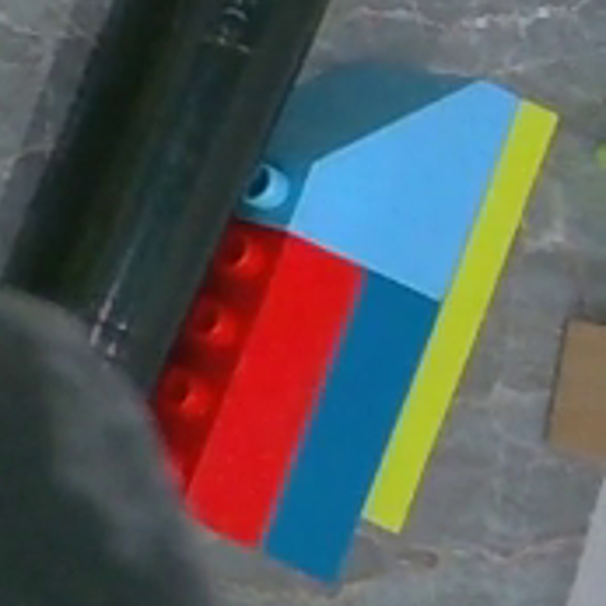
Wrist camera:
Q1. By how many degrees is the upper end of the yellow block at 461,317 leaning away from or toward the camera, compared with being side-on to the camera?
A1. 6° away from the camera

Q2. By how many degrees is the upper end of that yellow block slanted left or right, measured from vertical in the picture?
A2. 21° right

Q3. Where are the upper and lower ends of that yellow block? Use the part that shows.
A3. 542,107 and 381,527

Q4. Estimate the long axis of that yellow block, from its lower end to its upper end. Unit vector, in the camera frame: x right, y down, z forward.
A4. [0.36, -0.93, 0.09]

